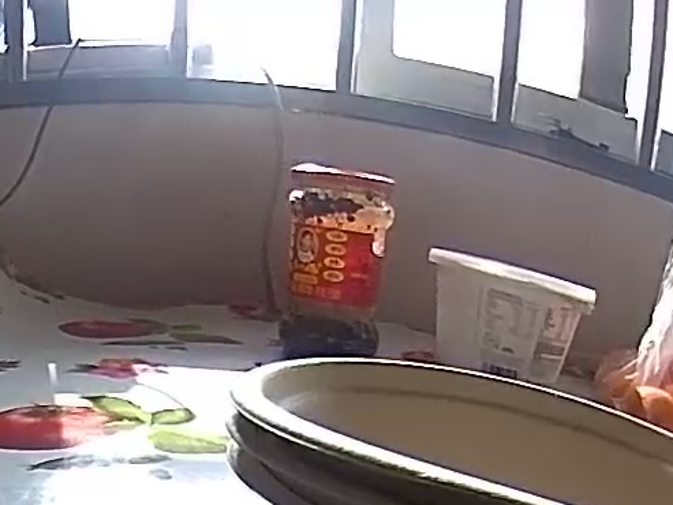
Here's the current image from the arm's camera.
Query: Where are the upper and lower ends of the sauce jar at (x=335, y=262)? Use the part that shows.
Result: (x=342, y=167) and (x=326, y=358)
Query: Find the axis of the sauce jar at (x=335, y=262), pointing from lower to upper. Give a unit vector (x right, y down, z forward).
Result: [0.11, -0.99, -0.08]
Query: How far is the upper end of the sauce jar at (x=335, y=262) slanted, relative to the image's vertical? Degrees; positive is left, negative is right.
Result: -5
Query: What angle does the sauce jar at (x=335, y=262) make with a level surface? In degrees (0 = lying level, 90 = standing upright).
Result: 90 degrees.
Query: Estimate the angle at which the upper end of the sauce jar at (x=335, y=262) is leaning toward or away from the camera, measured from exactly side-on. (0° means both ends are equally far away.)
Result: Toward the camera by 5 degrees.
